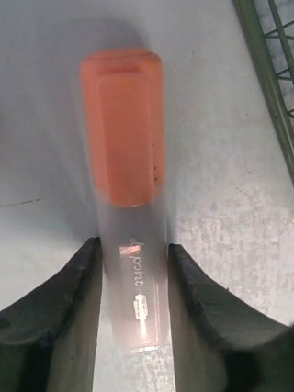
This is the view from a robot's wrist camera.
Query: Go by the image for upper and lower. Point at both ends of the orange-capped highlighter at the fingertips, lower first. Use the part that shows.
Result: x=139, y=350 and x=120, y=49
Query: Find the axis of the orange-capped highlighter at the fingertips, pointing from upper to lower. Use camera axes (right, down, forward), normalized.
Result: x=0.03, y=0.83, z=0.56
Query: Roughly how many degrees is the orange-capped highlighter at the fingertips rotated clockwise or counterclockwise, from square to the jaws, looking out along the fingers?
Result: 2° counterclockwise
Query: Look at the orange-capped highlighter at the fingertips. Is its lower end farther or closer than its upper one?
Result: Farther
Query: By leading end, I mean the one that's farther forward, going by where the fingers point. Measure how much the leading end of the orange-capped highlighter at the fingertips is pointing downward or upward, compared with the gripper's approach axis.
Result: 74° upward
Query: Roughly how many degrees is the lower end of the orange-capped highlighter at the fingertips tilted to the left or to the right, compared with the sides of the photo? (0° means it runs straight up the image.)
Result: 4° to the right
